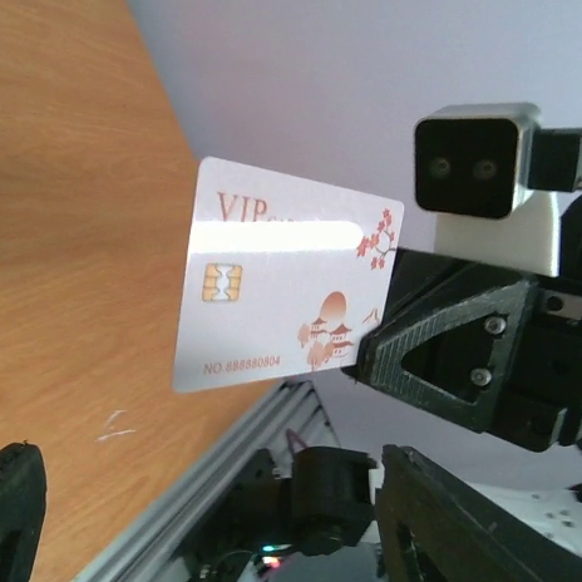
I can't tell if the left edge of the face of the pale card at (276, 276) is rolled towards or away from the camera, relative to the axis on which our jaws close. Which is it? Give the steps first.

Normal (right, down, forward): (0.75, 0.22, -0.63)
Line between the fingertips: (0.99, 0.01, 0.16)
Result: towards the camera

